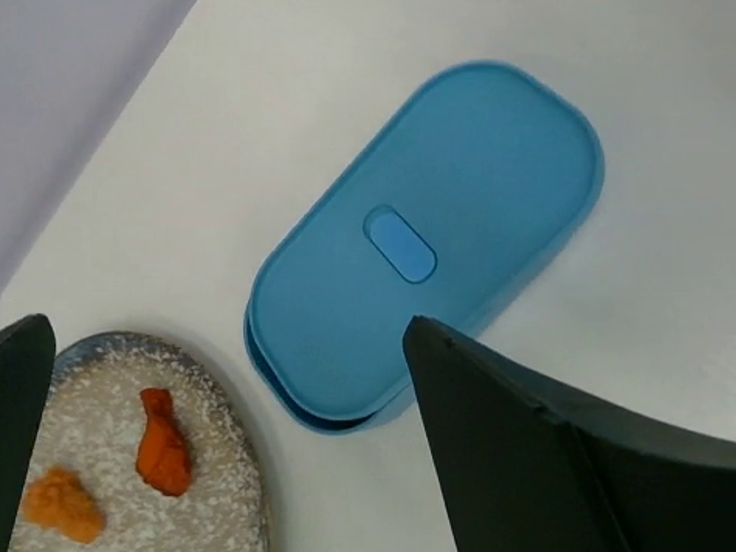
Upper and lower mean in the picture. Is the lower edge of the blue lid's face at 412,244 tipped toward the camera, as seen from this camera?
Yes
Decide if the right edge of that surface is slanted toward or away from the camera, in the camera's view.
Toward
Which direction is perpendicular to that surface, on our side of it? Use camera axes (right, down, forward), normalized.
x=-0.42, y=-0.16, z=-0.89
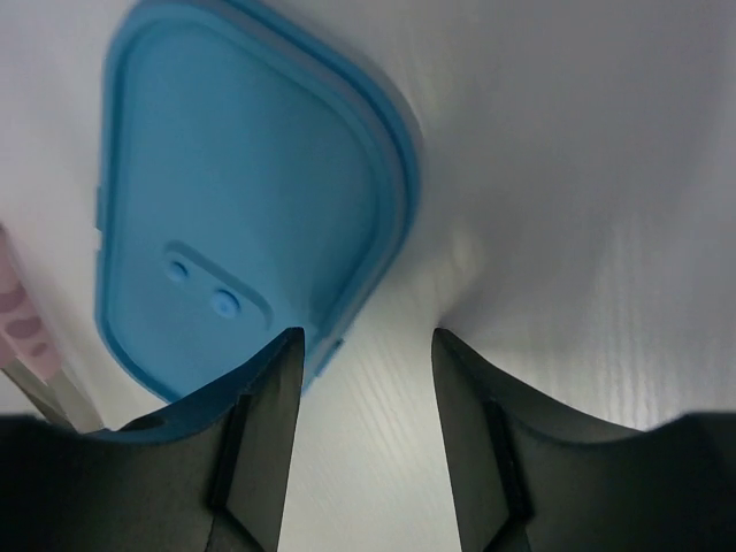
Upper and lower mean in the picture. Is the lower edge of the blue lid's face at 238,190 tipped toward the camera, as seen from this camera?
No
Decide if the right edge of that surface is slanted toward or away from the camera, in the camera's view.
Toward
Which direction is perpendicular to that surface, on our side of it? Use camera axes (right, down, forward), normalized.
x=-0.38, y=0.50, z=-0.78
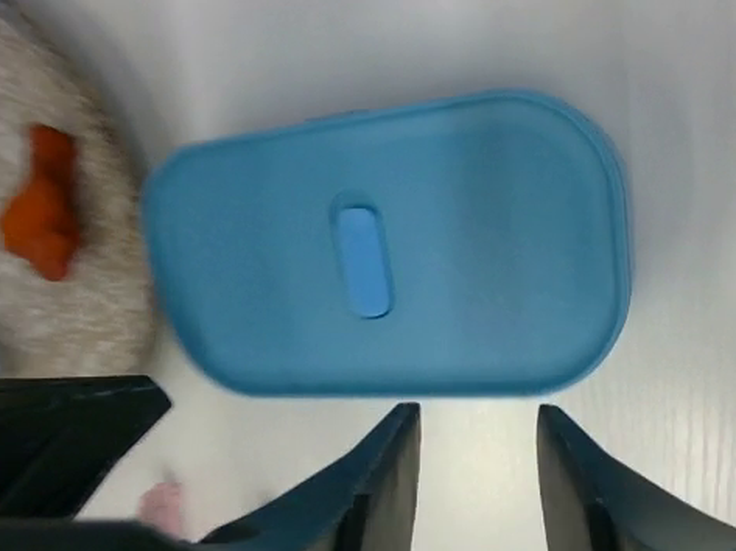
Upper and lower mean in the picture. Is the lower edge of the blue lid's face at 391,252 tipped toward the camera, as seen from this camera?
No
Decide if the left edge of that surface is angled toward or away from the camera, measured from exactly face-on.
Away
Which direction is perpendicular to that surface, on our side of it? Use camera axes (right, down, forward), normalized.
x=-0.47, y=0.16, z=-0.87
